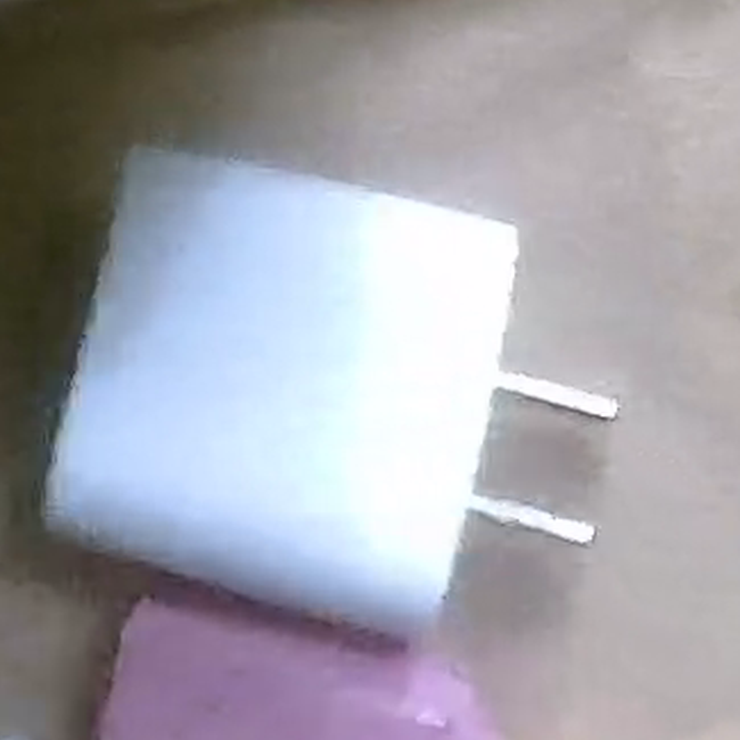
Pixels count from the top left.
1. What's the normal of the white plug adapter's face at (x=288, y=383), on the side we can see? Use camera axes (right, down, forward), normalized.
x=0.07, y=-0.09, z=-0.99
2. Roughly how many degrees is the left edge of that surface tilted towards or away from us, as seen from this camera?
Towards us by 1 degree.
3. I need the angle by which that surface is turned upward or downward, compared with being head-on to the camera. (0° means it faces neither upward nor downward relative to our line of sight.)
Upward by 5 degrees.
